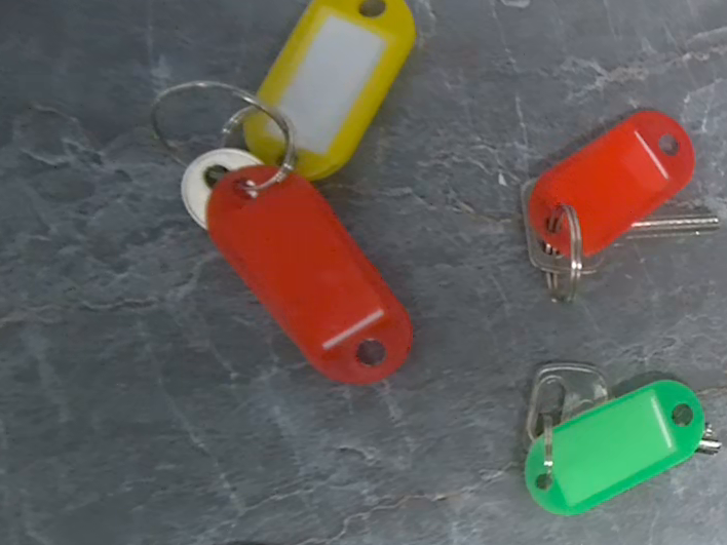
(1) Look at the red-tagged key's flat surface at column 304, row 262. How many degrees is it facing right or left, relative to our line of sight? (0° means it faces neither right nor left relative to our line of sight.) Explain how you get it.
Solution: Normal (right, down, forward): (-0.12, 0.05, -0.99)
Result: Left by 10°.
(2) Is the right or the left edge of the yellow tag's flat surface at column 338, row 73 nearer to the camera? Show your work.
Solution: Normal (right, down, forward): (-0.29, -0.29, -0.91)
Result: Right.
